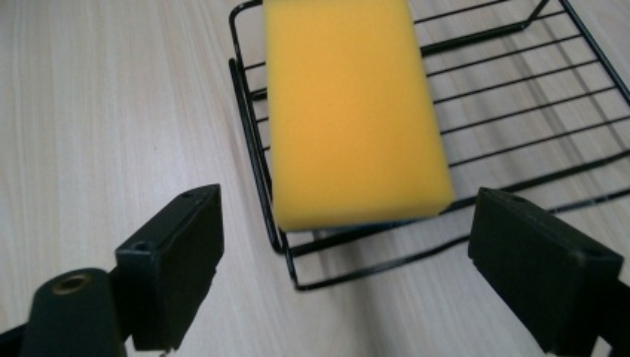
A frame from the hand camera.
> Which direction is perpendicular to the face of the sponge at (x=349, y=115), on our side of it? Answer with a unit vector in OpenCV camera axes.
(-0.05, -0.32, -0.95)
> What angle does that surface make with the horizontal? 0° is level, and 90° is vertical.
0 degrees
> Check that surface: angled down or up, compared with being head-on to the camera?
up
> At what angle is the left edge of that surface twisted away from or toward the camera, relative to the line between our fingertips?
away by 3 degrees
